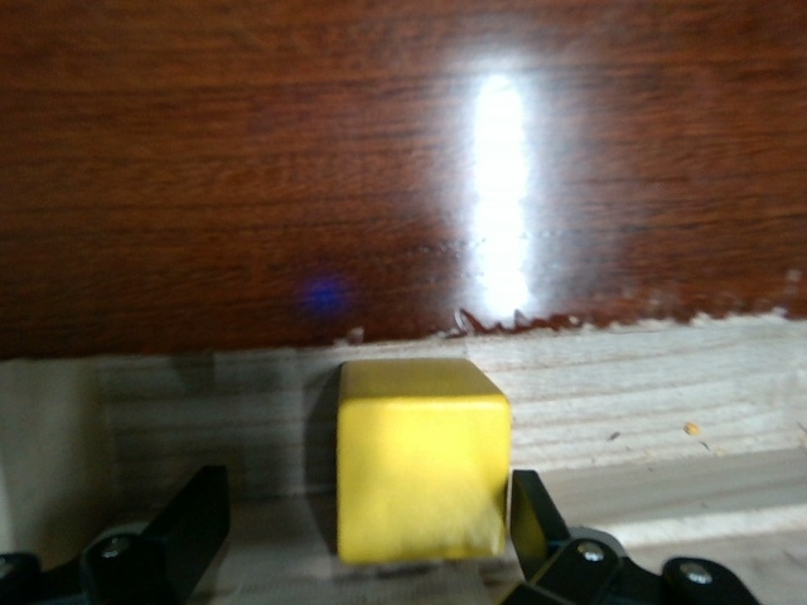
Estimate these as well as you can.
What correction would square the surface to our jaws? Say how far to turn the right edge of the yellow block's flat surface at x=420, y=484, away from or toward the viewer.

Turn it toward the viewer by 5°.

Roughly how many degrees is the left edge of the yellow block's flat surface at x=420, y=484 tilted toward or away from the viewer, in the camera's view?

Toward the viewer by 8°.

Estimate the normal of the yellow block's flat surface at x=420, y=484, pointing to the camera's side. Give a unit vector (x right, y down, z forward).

(0.09, 0.06, -0.99)

